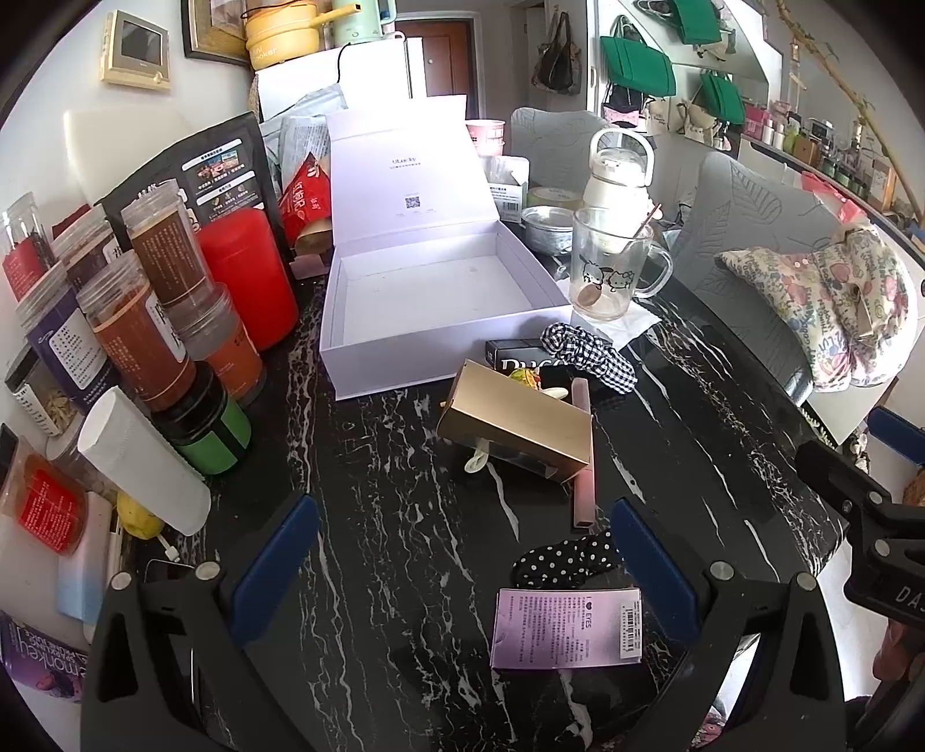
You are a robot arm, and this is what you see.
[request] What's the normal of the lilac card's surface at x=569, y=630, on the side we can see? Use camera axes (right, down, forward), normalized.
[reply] x=-0.06, y=-0.69, z=-0.72
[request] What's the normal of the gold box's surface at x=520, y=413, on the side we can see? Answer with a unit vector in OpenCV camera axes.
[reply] x=0.31, y=-0.59, z=-0.74
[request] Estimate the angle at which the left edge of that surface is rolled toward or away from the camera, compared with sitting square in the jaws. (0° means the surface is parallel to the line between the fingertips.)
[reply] 17 degrees toward the camera
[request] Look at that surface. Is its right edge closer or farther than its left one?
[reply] farther
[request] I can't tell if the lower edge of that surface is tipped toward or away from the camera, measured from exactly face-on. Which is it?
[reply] toward the camera
